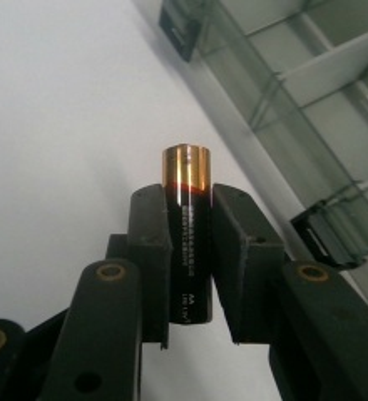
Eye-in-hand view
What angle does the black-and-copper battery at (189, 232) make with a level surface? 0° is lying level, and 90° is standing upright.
6°
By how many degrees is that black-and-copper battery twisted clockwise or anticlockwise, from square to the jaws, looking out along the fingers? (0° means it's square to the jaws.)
0°
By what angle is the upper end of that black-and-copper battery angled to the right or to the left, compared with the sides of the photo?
Left by 1°
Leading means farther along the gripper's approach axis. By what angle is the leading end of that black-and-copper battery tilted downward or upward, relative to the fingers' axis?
Up by 62°
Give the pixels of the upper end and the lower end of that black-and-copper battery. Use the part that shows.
(187, 144) and (191, 323)
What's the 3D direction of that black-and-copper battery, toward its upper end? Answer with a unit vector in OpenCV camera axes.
[-0.02, -0.98, 0.18]
